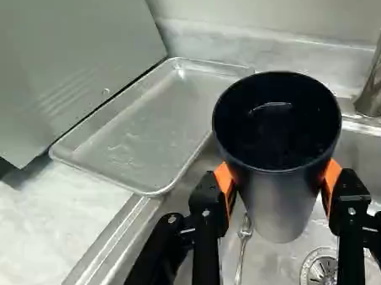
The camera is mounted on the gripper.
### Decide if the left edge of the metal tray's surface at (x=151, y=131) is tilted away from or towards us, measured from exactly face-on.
Away

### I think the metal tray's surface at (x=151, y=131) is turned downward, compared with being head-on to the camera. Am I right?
No

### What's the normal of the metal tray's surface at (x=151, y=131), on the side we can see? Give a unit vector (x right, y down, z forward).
x=-0.34, y=-0.65, z=-0.68

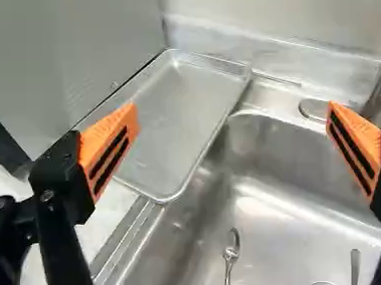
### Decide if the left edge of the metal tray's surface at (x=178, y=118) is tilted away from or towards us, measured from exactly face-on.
Away

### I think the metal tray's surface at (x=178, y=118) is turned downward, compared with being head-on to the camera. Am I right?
No

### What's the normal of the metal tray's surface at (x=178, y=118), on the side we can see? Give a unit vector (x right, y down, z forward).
x=-0.12, y=-0.60, z=-0.79

